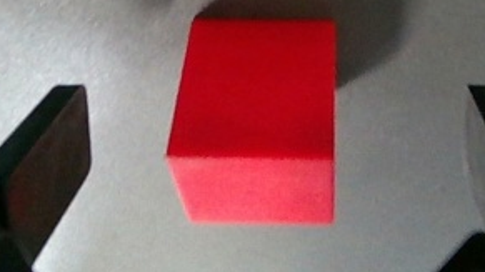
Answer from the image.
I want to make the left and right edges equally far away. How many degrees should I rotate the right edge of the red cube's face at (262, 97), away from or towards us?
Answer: turn it away from us by 6 deg
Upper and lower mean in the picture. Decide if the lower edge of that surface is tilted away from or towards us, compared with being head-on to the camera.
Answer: towards us
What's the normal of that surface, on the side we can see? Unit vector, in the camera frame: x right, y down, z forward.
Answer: (-0.10, -0.51, -0.85)
